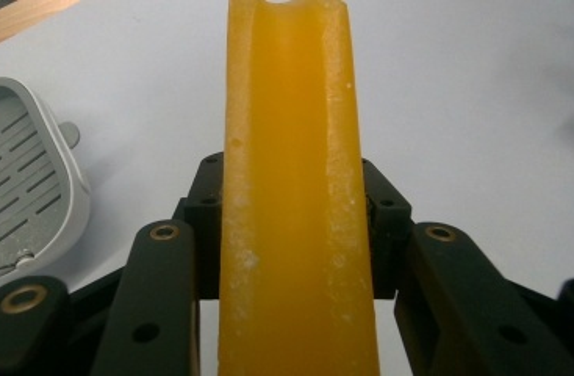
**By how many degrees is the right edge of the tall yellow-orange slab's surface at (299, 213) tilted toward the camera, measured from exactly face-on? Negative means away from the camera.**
-6

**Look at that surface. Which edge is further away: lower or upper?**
upper

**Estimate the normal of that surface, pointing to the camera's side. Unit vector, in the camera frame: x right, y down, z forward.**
[0.07, -0.27, -0.96]

